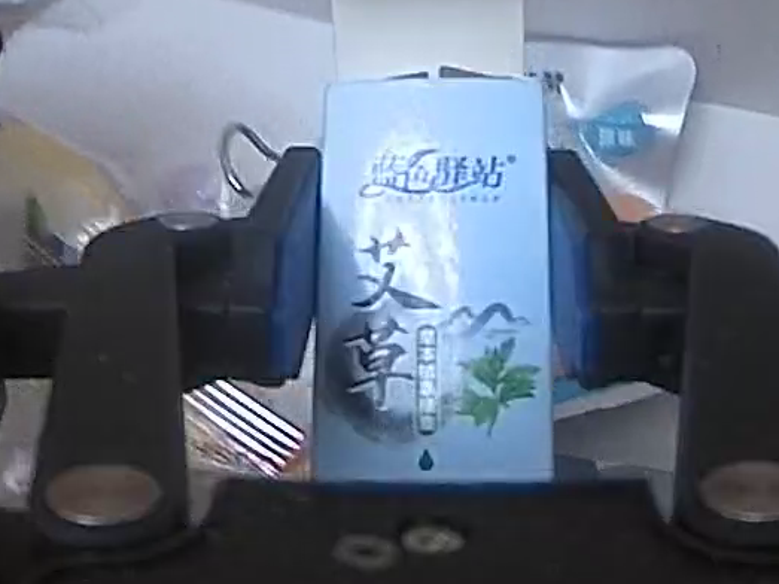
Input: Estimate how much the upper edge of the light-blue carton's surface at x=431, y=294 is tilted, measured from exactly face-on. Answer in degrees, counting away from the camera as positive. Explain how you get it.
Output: Normal (right, down, forward): x=-0.03, y=-0.21, z=-0.98
Result: 12
